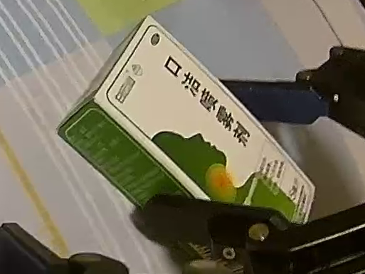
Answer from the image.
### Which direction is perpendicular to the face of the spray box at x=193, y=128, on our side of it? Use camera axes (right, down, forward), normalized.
(0.60, -0.37, -0.71)

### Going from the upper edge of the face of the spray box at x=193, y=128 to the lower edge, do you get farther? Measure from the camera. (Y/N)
N

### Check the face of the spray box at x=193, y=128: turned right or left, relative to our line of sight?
Right.

